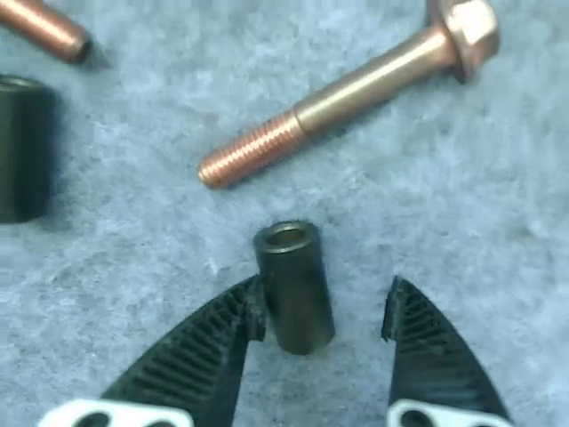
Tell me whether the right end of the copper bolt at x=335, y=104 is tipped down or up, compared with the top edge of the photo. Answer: Up
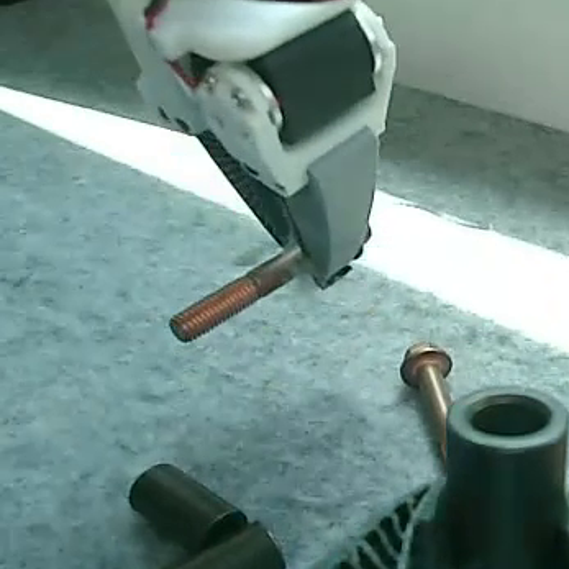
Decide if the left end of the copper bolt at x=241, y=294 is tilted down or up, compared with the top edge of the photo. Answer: Down
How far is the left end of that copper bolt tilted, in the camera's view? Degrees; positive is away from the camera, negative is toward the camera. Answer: -20
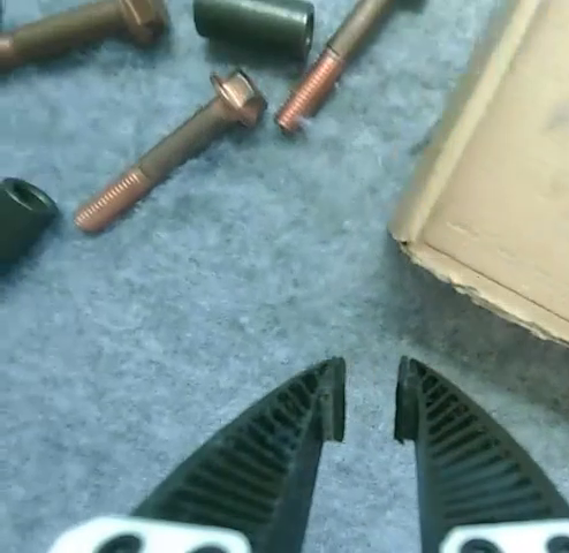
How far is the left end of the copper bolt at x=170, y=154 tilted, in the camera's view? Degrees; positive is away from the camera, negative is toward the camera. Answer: 18
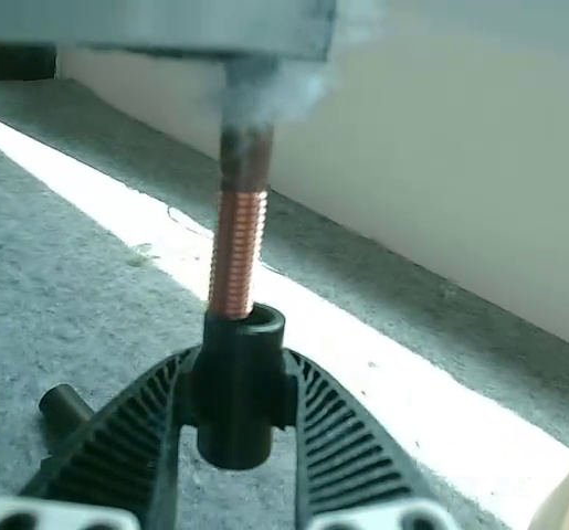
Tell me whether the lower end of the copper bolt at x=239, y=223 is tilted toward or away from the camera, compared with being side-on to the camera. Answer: Away
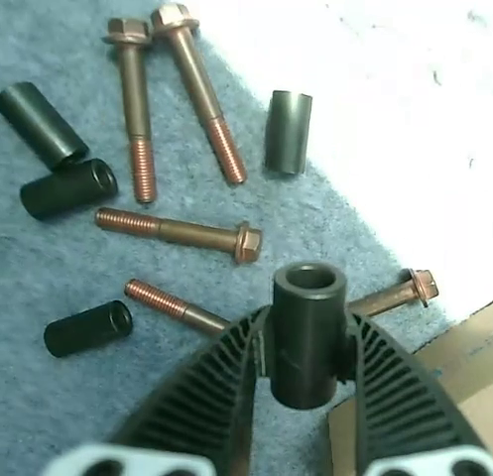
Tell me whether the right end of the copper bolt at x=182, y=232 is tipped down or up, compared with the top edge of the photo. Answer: Down
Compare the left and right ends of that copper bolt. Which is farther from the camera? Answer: Left
